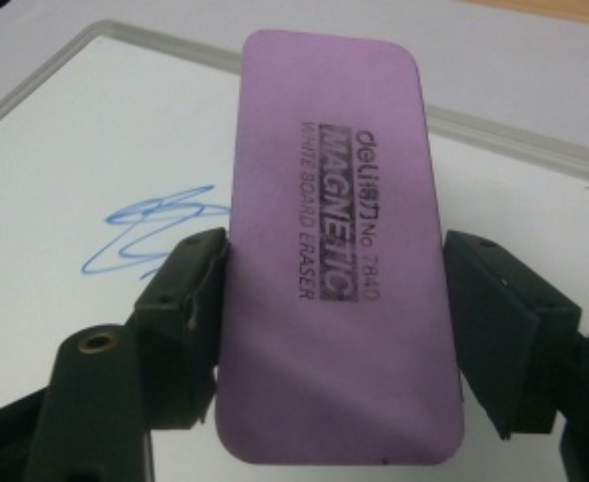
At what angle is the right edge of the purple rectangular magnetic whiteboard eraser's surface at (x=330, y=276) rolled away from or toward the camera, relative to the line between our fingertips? 2° away
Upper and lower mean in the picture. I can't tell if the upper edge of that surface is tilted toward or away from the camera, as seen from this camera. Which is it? Away
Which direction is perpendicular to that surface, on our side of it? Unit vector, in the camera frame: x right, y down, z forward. [0.05, -0.36, -0.93]
